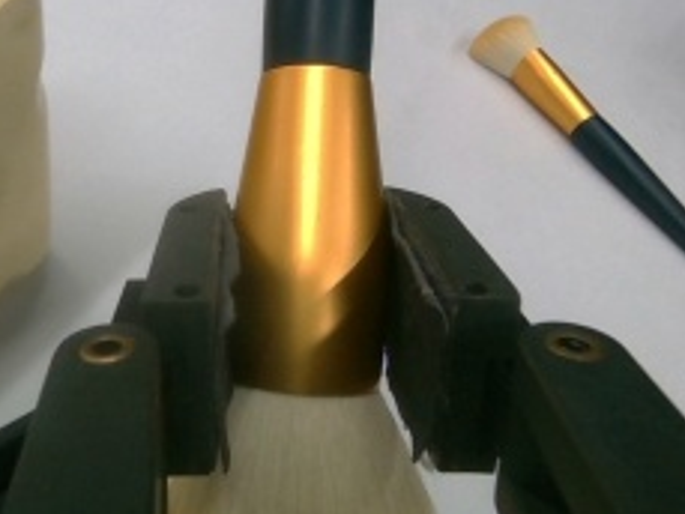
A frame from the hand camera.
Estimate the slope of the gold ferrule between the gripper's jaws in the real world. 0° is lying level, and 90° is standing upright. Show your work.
Ends: lower x=310, y=393; upper x=313, y=67
Axis, upper to lower (right, down, forward): x=-0.01, y=1.00, z=0.06
Up: x=0.30, y=-0.57, z=-0.76
Result: 38°
